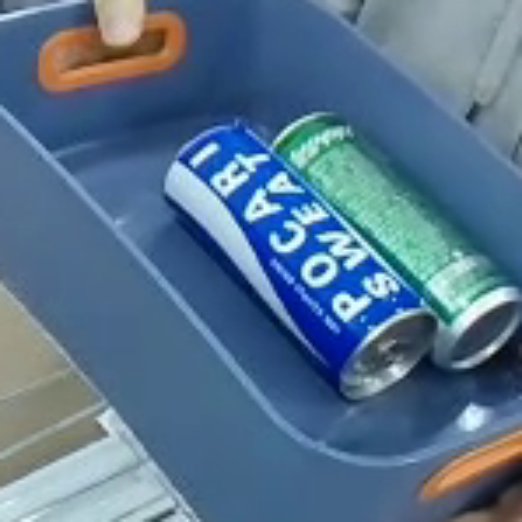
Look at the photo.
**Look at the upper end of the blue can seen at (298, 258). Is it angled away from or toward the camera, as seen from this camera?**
Away from the camera

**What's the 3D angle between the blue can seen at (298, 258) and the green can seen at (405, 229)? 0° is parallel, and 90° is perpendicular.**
2°

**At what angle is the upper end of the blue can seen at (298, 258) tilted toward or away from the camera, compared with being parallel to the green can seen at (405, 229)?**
Away from the camera by 2°

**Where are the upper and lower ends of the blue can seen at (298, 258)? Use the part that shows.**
(184, 147) and (407, 373)

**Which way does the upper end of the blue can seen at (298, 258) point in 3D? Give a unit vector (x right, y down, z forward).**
[-0.60, -0.64, 0.47]

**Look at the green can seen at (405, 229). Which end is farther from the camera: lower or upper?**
The upper end

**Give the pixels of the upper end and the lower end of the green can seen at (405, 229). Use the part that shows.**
(294, 122) and (512, 341)

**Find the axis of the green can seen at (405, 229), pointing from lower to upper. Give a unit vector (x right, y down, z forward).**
[-0.60, -0.66, 0.45]

